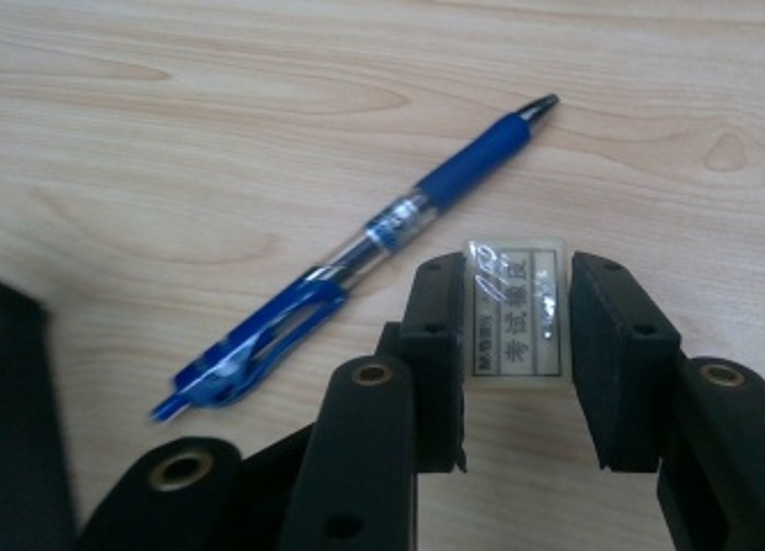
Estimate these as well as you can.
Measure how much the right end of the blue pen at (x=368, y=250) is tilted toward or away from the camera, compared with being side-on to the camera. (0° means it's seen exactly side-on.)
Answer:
5° away.
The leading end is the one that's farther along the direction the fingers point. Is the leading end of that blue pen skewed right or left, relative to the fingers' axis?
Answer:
Right.
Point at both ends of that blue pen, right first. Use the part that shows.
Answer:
(x=553, y=93) and (x=162, y=426)
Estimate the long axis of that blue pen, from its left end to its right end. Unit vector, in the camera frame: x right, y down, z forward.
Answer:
(0.75, -0.66, 0.06)
